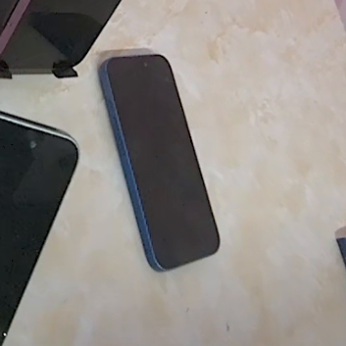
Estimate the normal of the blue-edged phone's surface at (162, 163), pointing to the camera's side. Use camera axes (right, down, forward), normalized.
x=0.68, y=-0.24, z=-0.69
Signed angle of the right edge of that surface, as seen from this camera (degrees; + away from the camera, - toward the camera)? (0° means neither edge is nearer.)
44
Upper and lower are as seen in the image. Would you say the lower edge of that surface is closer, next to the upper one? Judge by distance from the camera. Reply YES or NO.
YES
